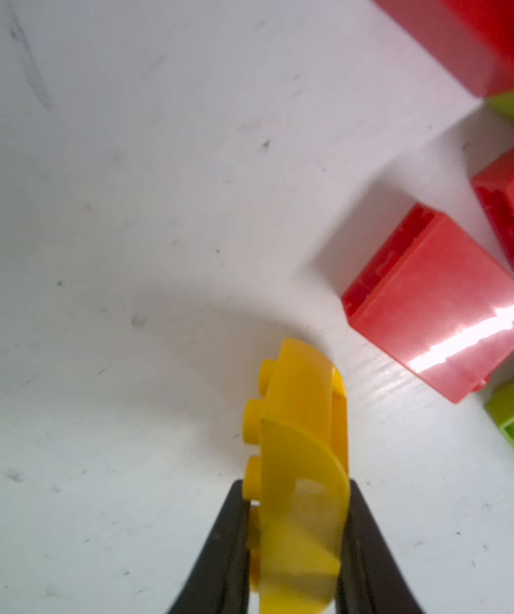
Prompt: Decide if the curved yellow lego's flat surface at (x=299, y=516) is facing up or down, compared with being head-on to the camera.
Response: Down

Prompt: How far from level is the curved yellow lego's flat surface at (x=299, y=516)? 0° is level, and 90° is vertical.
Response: 5°

